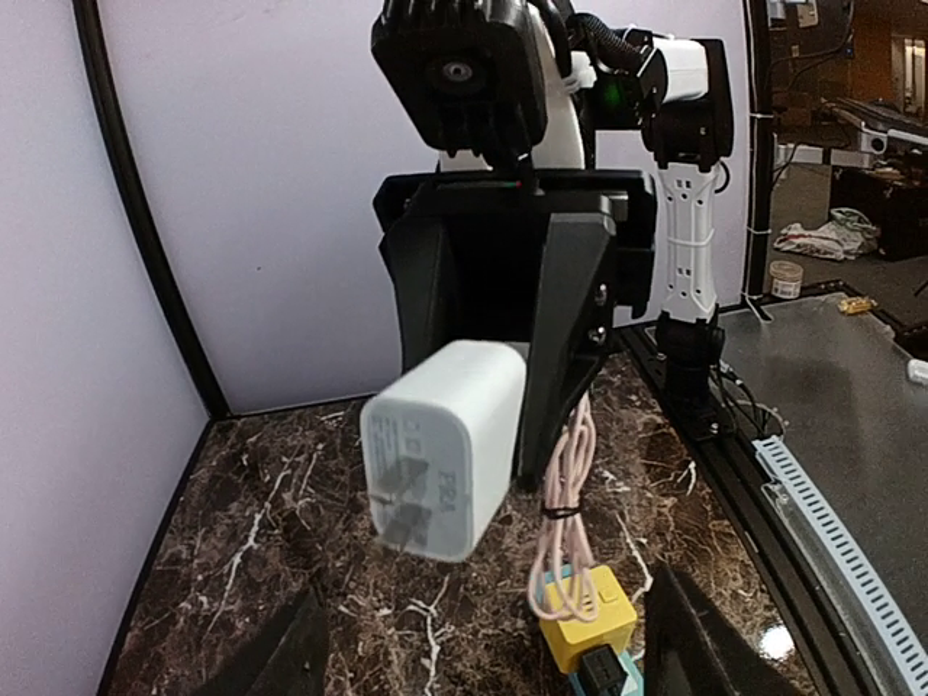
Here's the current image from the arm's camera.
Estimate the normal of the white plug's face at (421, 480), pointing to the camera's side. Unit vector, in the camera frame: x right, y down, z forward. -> [-0.33, 0.22, -0.92]
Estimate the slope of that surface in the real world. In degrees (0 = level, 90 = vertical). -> 71 degrees
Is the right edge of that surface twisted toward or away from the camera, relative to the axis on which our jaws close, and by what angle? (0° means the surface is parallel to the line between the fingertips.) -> toward by 20 degrees
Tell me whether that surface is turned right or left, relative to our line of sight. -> left
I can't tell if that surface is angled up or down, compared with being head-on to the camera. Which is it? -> down
